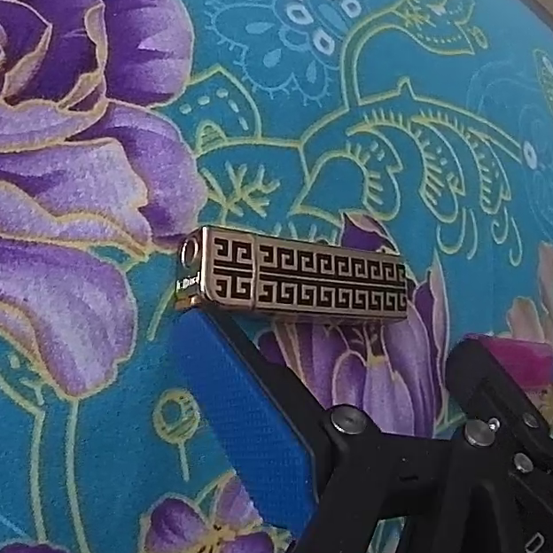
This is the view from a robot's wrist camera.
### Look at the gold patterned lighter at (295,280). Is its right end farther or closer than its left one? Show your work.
Ends: right (409,295); left (178,262)
Axis, left to right (right, down, forward): x=0.81, y=0.14, z=0.57
Result: Farther

